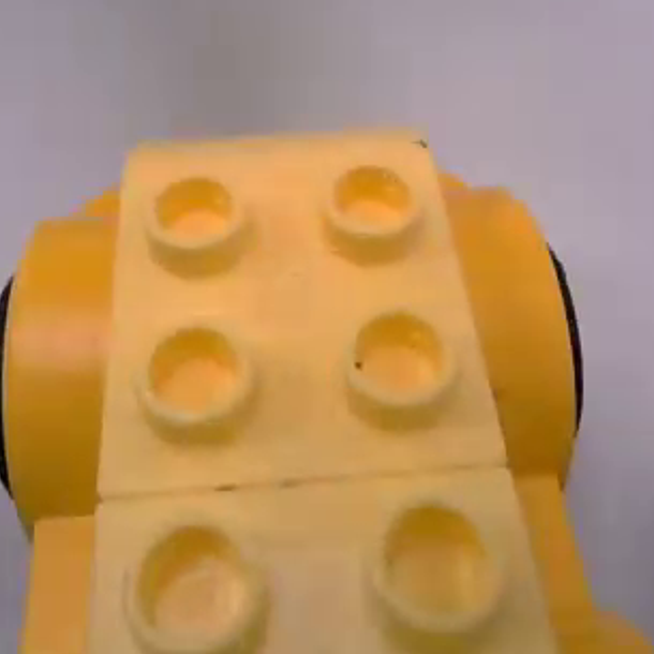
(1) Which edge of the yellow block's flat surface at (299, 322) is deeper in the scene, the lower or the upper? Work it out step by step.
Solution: Normal (right, down, forward): (0.05, -0.49, -0.87)
Result: upper
